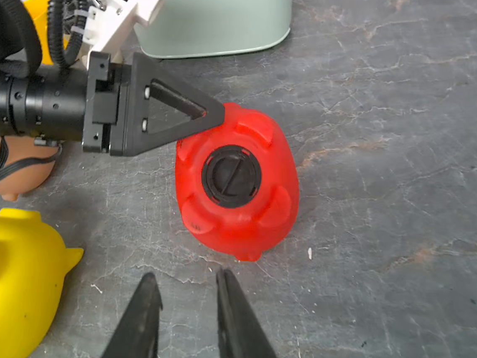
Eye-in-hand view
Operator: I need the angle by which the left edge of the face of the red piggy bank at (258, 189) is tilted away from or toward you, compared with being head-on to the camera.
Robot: 1 deg away from me.
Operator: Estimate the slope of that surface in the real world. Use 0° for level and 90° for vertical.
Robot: 13 deg.
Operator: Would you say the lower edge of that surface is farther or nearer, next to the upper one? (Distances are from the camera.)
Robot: Nearer.
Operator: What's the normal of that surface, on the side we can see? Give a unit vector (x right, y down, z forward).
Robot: (-0.07, -0.23, -0.97)
